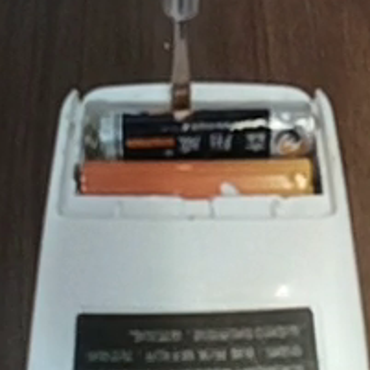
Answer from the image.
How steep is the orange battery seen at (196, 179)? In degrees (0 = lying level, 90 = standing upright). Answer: 13 degrees
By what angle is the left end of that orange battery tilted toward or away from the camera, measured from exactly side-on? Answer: Toward the camera by 1 degree
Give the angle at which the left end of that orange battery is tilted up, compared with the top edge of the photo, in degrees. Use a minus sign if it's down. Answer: -1
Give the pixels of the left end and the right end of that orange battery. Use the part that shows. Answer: (80, 179) and (313, 176)
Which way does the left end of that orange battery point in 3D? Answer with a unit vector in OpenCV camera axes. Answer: [-1.00, 0.01, 0.00]
